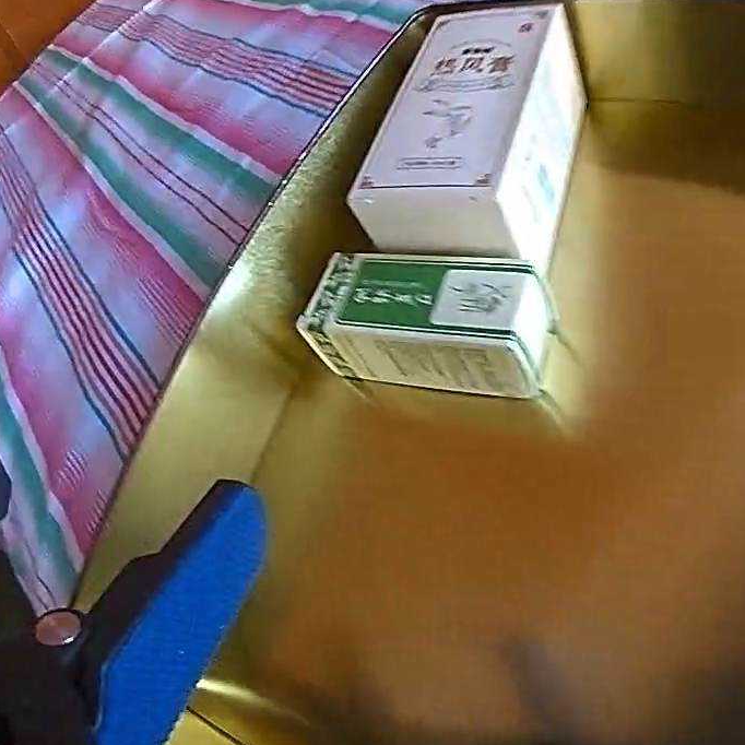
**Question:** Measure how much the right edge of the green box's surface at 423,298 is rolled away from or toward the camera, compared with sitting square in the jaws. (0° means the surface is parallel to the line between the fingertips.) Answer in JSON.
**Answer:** {"direction": "toward", "degrees": 12}

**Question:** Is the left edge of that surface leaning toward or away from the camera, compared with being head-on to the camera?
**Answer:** Away.

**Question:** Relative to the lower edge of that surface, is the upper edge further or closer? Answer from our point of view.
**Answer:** Further.

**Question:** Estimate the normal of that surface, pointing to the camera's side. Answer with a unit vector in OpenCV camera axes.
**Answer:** [-0.39, -0.46, -0.80]

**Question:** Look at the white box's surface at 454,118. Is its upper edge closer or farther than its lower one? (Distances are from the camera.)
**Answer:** Farther.

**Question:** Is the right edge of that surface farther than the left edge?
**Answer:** Nope.

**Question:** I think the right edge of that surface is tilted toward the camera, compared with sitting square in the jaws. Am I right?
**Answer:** Yep.

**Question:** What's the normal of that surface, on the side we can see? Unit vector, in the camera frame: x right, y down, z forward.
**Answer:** [-0.42, -0.44, -0.79]

